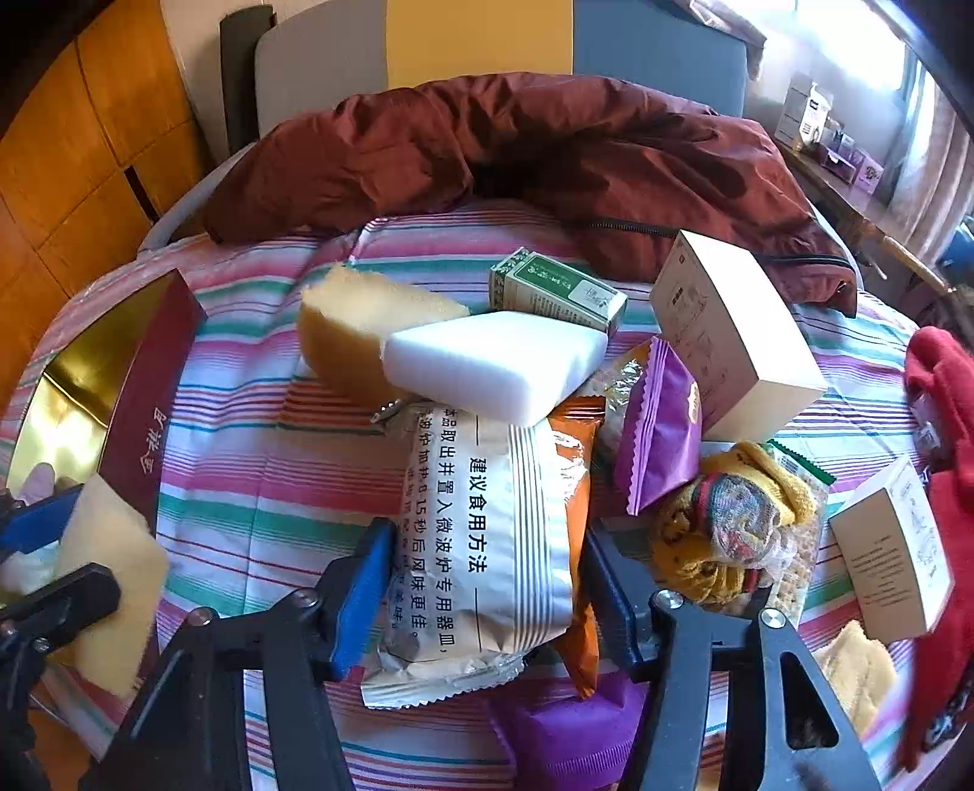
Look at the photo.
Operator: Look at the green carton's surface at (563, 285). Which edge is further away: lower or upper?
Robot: upper
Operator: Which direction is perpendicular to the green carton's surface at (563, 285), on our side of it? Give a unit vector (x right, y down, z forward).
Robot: x=-0.01, y=-0.52, z=-0.86
